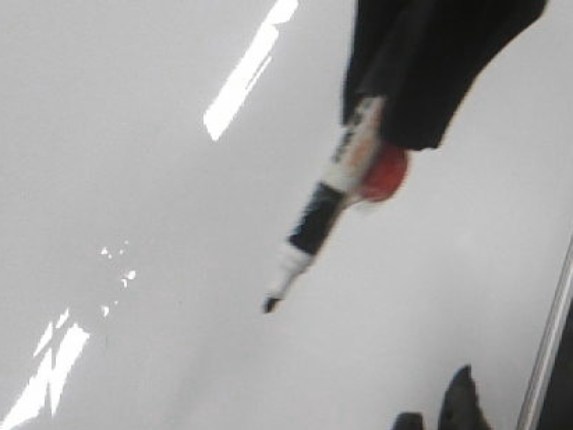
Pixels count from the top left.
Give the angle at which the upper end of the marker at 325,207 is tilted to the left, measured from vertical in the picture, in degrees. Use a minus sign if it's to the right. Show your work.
Ends: upper 383,98; lower 267,313
Result: -28
